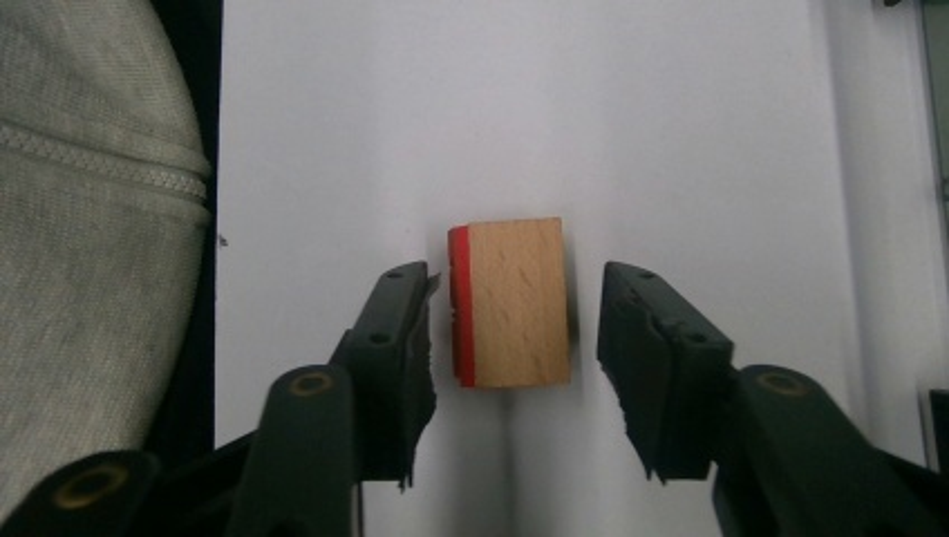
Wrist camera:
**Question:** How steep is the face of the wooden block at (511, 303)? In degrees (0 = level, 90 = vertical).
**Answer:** 2 deg

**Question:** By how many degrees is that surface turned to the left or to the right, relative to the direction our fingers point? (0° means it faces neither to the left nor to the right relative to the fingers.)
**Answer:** 5 deg to the left

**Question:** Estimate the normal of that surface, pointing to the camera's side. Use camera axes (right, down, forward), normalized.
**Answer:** x=-0.07, y=-0.10, z=-0.99

